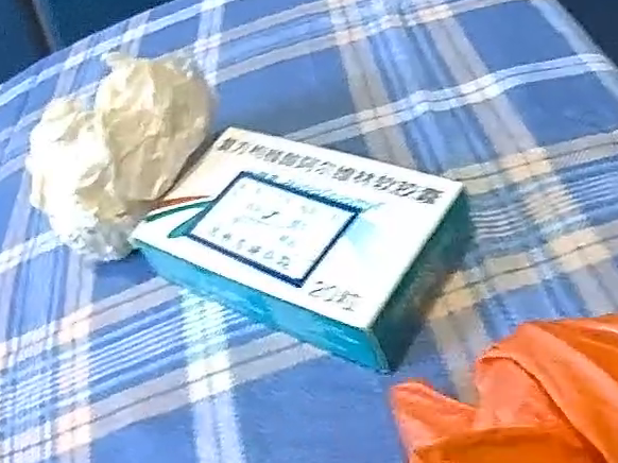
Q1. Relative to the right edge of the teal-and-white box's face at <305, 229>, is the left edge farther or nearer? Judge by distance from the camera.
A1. farther

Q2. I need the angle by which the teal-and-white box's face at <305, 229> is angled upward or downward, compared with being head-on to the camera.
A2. 45° upward

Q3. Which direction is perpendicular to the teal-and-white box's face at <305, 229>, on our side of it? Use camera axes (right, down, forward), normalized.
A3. [-0.29, -0.68, -0.68]

